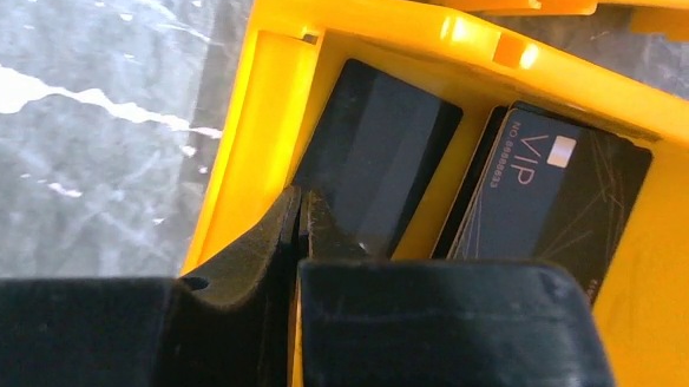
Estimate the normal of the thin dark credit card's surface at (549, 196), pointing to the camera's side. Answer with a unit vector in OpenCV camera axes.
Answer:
(0.23, 0.37, -0.90)
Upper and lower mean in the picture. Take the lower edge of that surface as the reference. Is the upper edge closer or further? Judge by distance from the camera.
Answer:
Closer
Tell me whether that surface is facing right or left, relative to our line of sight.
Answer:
Right
